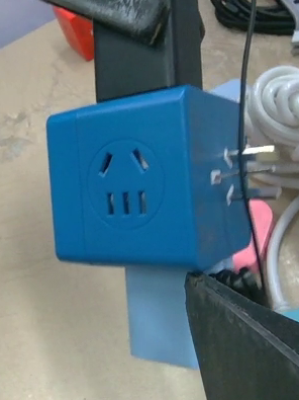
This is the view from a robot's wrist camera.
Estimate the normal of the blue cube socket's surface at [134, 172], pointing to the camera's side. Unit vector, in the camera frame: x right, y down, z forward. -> [-0.46, 0.04, -0.89]
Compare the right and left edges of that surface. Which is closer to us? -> right
